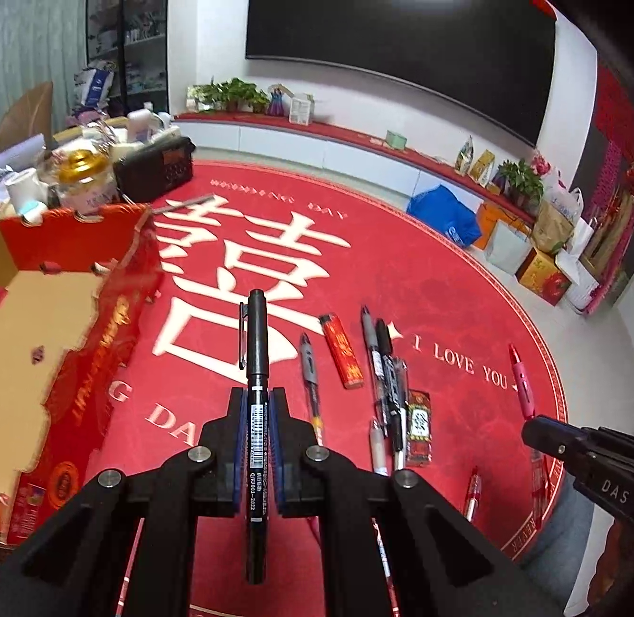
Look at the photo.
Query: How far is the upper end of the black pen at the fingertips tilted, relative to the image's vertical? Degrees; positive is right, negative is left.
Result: 0
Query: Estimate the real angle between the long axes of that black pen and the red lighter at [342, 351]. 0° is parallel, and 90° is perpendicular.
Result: 15 degrees
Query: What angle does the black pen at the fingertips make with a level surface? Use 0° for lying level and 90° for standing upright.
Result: 12 degrees
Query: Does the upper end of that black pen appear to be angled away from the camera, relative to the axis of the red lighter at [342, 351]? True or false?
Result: False
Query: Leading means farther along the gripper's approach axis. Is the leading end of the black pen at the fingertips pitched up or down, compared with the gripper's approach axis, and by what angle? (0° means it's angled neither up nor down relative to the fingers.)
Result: 47 degrees up
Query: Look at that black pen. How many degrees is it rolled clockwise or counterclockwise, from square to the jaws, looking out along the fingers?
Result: 0 degrees
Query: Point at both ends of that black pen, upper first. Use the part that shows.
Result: [257, 289] and [258, 584]
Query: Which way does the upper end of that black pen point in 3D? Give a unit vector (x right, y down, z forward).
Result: [-0.10, -0.86, 0.49]
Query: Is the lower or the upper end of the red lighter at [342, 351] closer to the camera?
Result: The lower end
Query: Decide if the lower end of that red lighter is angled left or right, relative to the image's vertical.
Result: Right
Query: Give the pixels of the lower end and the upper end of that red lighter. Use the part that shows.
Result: [356, 389] and [326, 313]
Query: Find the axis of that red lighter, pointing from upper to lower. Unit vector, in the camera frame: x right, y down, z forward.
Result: [0.30, 0.74, -0.60]
